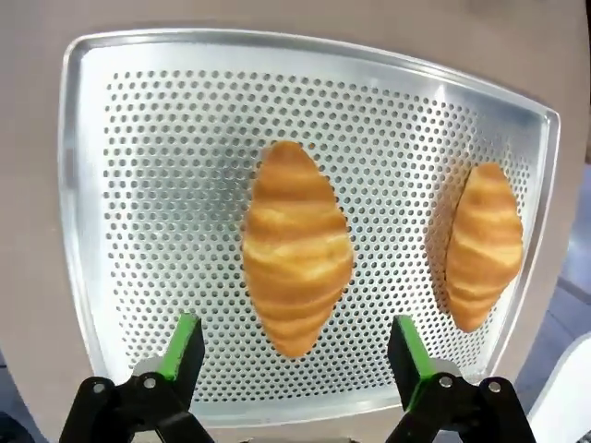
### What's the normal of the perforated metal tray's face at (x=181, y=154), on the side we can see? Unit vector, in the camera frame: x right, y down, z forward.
(0.20, 0.27, -0.94)

